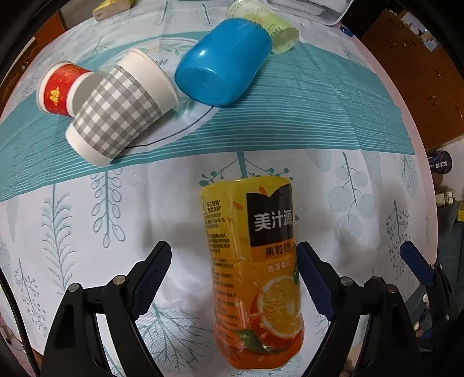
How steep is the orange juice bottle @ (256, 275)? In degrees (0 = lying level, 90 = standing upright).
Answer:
1°
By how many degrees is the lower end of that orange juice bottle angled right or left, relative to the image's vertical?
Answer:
5° right
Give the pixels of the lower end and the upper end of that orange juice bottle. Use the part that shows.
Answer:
(262, 370) and (246, 178)
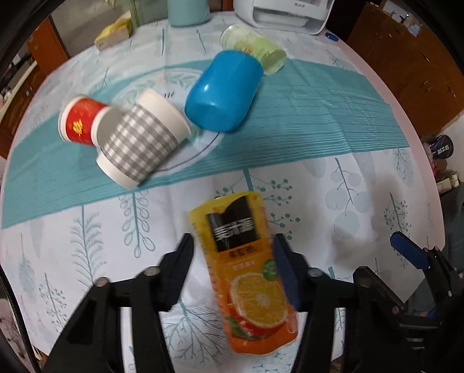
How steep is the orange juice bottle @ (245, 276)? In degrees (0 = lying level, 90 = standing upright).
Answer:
1°
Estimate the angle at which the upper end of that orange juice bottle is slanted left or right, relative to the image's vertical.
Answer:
16° left
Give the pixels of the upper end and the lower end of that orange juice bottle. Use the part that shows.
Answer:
(223, 196) and (267, 353)
